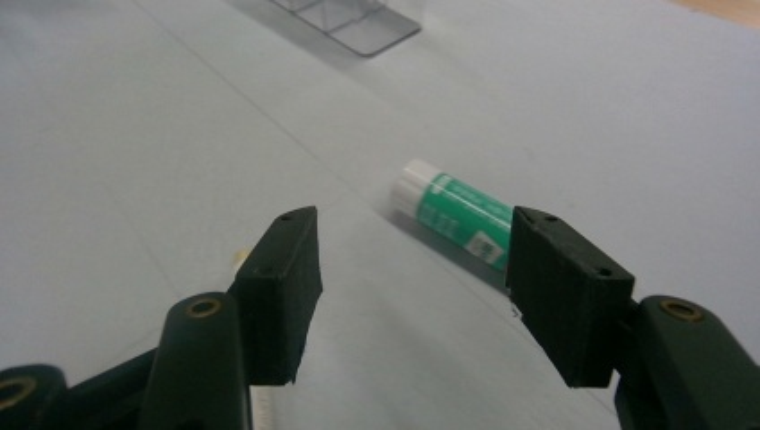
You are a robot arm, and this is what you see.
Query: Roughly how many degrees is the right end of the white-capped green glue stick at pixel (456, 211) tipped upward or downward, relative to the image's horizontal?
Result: 29° down
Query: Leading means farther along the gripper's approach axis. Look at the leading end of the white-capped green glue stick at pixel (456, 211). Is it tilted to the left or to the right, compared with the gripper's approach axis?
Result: Left
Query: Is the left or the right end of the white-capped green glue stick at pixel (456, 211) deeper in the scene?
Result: Left
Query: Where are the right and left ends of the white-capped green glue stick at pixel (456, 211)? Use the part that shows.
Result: (518, 246) and (398, 179)
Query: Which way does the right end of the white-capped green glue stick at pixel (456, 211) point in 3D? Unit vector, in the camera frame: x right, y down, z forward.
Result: [0.79, 0.49, -0.37]
